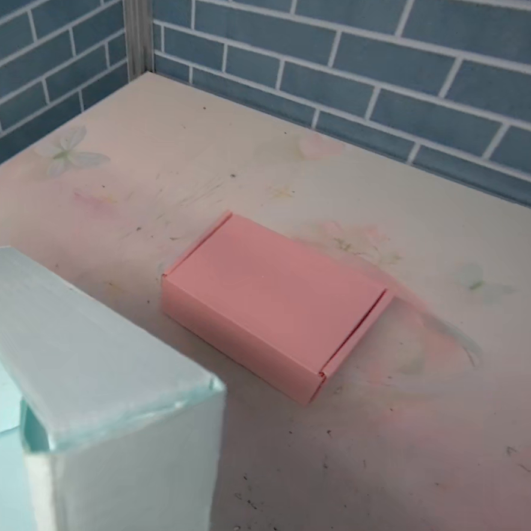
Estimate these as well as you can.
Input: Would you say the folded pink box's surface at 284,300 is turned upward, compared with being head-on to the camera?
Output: Yes.
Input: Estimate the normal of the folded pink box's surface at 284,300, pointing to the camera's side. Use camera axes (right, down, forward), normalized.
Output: [0.17, -0.69, -0.70]
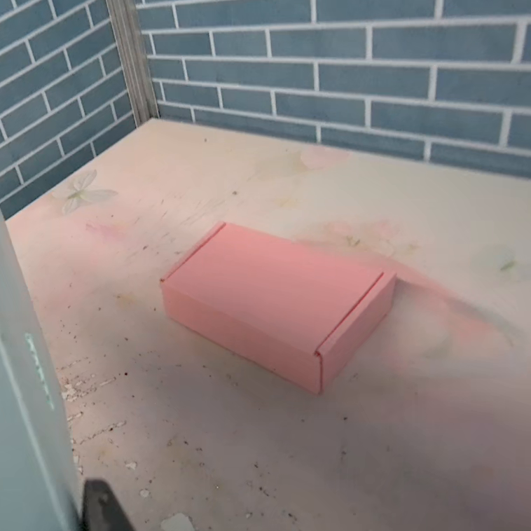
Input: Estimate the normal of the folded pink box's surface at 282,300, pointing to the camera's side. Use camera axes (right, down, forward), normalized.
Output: [-0.06, -0.76, -0.65]
